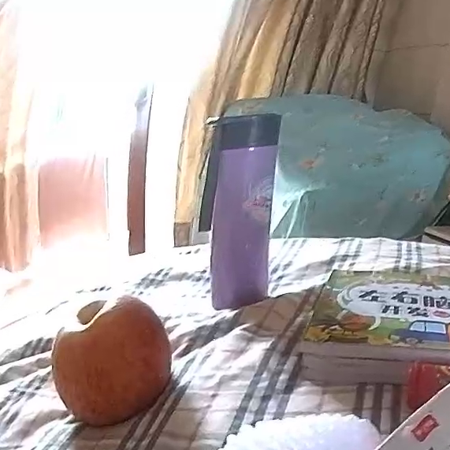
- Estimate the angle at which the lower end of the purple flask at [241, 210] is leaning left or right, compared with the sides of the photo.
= Left by 4°.
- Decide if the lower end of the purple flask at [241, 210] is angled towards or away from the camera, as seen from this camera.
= Away from the camera.
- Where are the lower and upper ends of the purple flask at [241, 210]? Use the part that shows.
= [239, 308] and [252, 114]
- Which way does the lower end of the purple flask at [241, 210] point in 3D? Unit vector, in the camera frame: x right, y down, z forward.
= (0.04, 0.98, 0.18)
